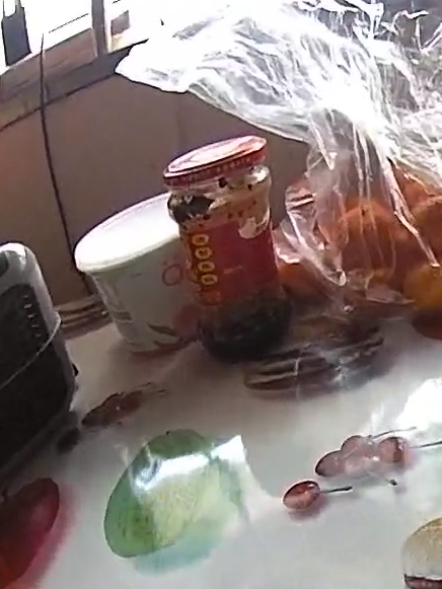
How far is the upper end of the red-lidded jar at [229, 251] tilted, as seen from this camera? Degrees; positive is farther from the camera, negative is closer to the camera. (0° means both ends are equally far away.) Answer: -21
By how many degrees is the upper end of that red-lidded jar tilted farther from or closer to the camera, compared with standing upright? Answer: 1 deg farther
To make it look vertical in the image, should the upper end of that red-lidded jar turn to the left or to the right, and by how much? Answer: turn it 10 deg right
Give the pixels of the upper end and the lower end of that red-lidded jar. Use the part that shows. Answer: [213, 143] and [252, 358]
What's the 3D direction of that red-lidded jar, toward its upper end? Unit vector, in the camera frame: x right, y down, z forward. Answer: [-0.26, -0.88, -0.40]
